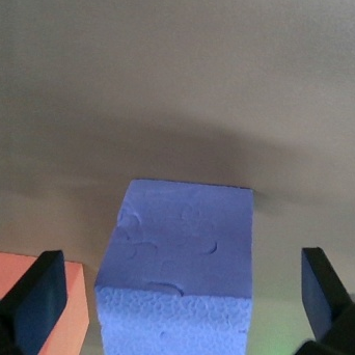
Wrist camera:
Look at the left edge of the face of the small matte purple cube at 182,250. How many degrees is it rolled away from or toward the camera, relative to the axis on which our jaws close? Toward by 3°
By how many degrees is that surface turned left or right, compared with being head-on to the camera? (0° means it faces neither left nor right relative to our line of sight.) 0°
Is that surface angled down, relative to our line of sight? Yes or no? No
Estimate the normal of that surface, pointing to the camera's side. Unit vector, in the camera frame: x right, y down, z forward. x=0.00, y=-0.80, z=-0.60
